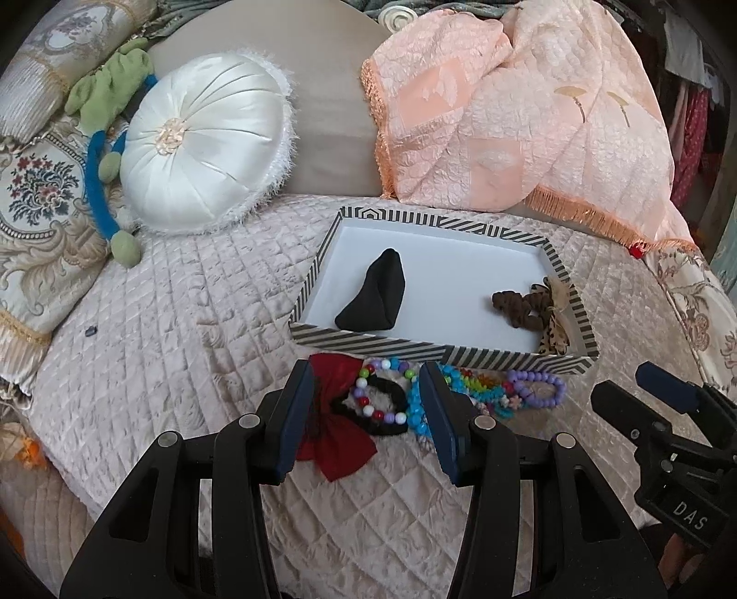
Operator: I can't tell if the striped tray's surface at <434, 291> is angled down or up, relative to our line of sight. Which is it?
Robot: up
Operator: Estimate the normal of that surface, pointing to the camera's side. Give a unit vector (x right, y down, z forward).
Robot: x=0.02, y=-0.68, z=-0.73
